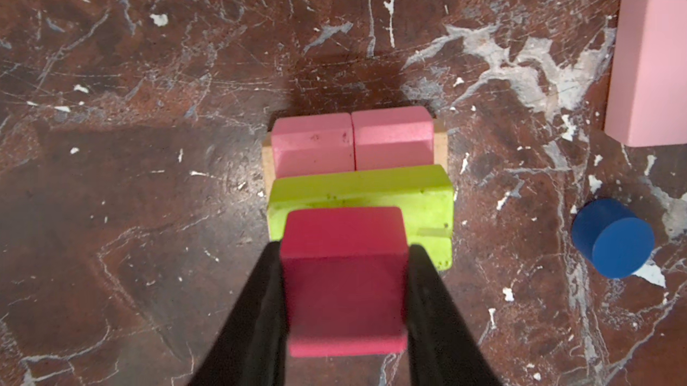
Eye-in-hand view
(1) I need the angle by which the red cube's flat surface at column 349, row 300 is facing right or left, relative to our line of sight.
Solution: 1° left
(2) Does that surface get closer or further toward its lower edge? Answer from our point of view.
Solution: Further
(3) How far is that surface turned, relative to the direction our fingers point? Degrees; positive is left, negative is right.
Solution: 1
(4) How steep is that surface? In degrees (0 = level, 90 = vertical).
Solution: 5°
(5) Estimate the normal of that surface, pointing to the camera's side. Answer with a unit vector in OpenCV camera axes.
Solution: (-0.03, 0.53, -0.85)
